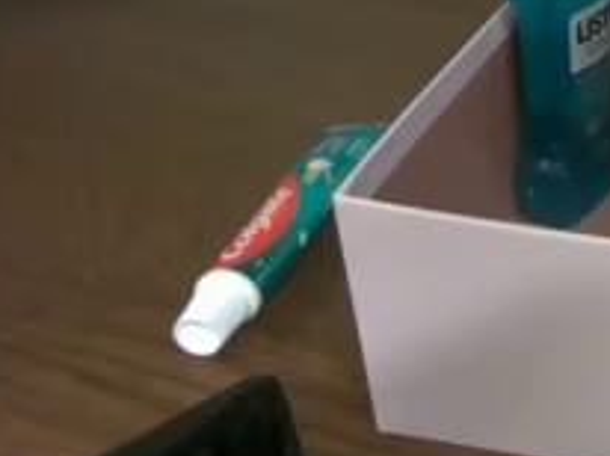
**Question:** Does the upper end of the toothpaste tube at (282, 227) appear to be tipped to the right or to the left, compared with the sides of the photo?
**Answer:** To the right.

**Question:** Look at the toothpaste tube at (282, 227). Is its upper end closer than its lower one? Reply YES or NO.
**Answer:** NO

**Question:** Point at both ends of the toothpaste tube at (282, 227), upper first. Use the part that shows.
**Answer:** (366, 114) and (189, 351)

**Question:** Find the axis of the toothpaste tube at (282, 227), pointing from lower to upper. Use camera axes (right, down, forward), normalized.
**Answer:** [0.37, -0.58, 0.73]

